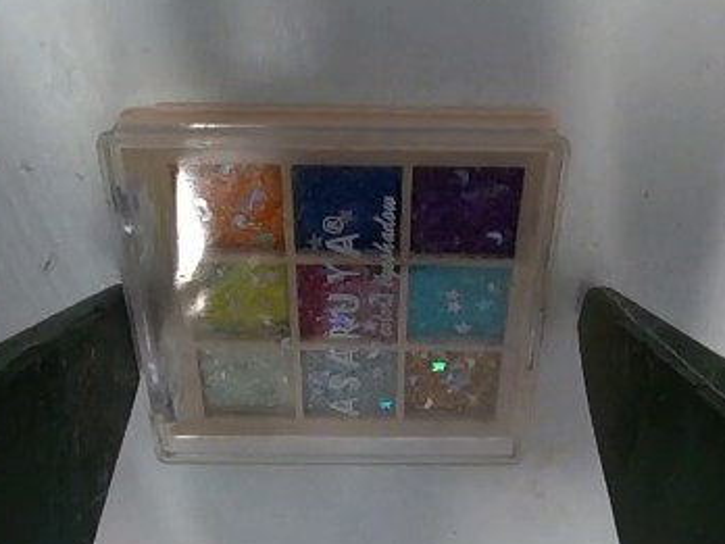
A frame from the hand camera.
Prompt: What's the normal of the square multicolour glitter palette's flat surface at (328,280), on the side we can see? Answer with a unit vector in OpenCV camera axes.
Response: [0.01, 0.60, -0.80]

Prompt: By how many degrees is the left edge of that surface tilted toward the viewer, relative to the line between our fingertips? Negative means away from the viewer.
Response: 3

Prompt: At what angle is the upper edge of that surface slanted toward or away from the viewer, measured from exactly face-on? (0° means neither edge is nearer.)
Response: toward the viewer by 37°

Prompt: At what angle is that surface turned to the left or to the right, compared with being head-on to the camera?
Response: to the left by 2°

